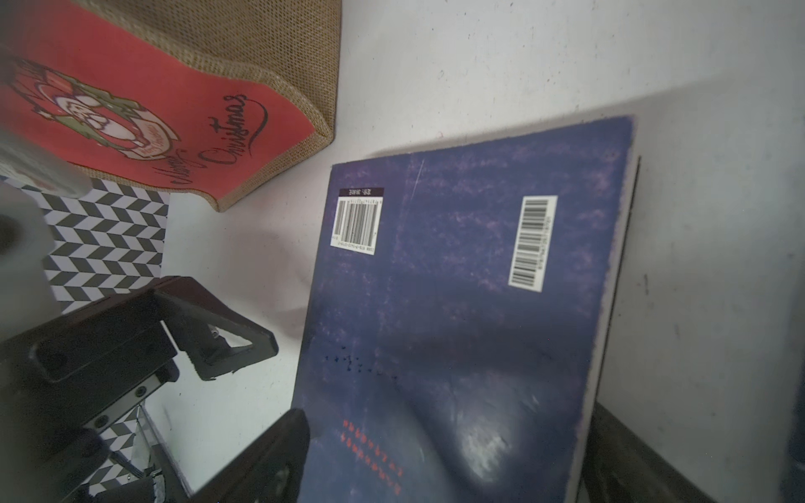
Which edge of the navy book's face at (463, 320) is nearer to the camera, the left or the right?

Right.

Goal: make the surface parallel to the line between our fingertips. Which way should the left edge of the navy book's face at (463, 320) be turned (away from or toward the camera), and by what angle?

Turn it toward the camera by 40°.

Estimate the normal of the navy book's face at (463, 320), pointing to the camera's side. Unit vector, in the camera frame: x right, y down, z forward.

x=-0.68, y=-0.18, z=-0.71

